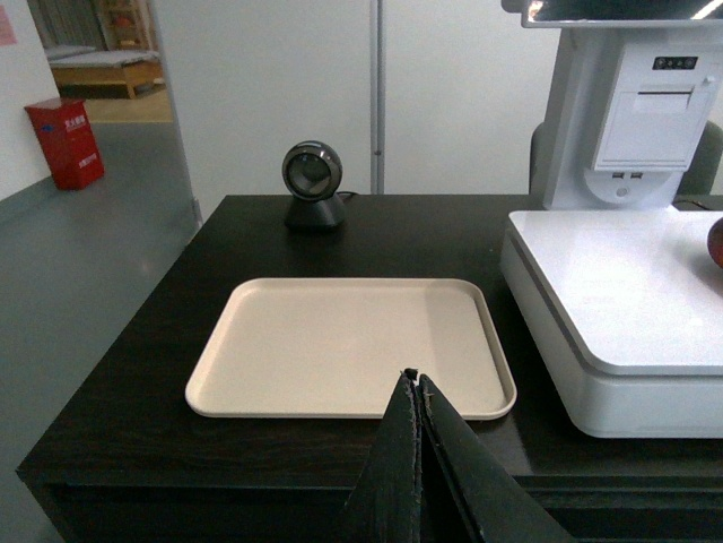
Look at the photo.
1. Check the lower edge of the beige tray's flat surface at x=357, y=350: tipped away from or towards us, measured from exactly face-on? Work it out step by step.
Normal (right, down, forward): x=-0.03, y=-0.86, z=-0.51
Result: towards us
